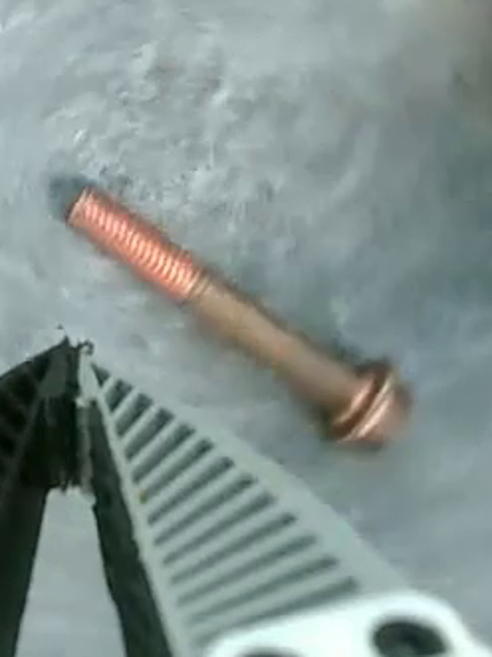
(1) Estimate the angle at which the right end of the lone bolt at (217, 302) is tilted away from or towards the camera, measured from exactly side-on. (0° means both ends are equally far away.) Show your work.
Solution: Ends: right (395, 431); left (51, 181)
Axis, left to right (right, down, forward): x=0.79, y=0.57, z=0.24
Result: 12 deg away.
